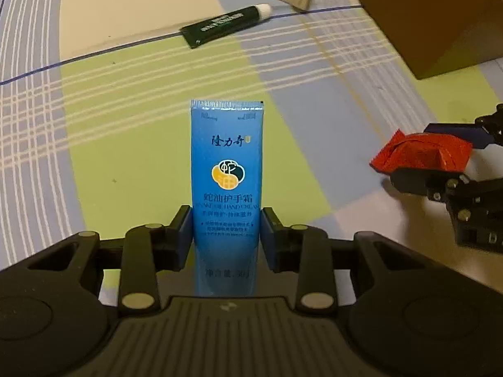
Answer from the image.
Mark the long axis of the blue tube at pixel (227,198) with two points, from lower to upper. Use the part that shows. (229,296) and (225,99)
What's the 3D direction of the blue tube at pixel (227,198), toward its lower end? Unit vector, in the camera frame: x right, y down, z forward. [0.00, 0.96, 0.27]
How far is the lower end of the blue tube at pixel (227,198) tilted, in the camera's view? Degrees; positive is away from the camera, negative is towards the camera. 19
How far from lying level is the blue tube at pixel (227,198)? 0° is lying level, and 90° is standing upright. 31 degrees
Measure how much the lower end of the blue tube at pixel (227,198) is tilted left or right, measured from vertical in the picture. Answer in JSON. {"direction": "right", "degrees": 1}
